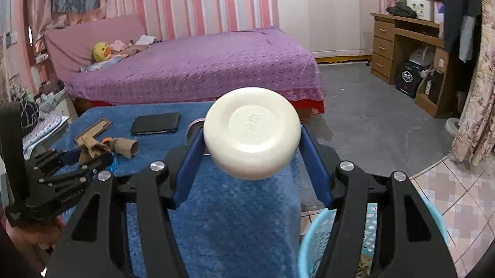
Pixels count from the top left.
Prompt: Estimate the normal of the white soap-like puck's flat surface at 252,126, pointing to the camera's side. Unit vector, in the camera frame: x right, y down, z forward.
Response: x=-0.06, y=-0.43, z=-0.90

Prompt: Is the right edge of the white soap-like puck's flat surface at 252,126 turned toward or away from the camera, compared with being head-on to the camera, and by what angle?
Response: 3 degrees toward the camera.

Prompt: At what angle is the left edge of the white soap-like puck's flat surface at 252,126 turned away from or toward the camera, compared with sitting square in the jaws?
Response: 3 degrees away from the camera.

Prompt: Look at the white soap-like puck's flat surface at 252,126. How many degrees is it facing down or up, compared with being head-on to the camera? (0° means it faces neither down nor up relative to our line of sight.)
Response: 29 degrees up.

